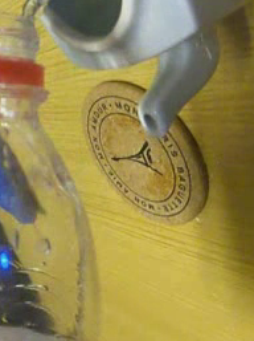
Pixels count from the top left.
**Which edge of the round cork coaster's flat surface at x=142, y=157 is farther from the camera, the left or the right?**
the left edge

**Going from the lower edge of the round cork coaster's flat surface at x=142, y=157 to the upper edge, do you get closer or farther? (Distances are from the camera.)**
closer

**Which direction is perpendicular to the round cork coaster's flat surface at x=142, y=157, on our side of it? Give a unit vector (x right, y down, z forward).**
(-0.72, 0.47, -0.52)

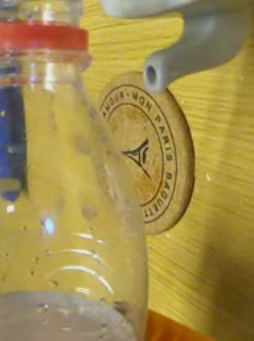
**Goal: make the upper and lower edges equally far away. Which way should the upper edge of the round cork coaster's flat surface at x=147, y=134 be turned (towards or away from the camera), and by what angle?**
turn it 6 degrees away from the camera

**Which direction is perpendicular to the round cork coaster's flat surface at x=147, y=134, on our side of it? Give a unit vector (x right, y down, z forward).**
(-0.83, 0.10, -0.55)

